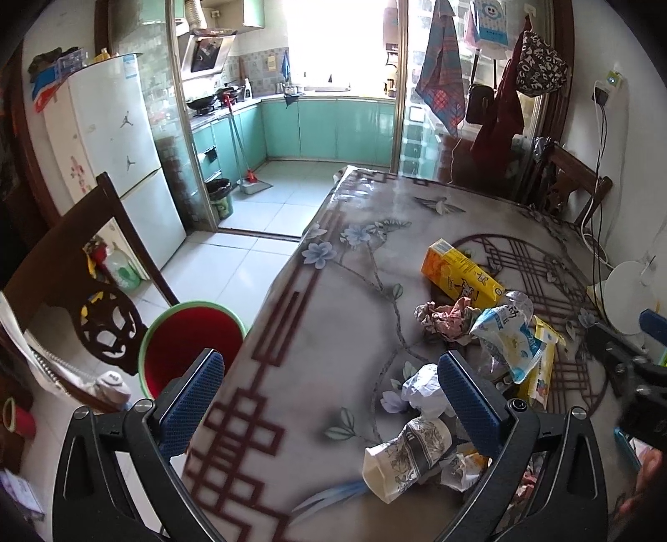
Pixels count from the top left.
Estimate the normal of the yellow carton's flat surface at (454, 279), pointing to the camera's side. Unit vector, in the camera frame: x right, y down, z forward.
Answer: x=-0.81, y=0.41, z=-0.42
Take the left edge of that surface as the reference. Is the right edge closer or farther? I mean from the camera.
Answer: closer
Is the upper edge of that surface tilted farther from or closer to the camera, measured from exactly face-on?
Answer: closer to the camera
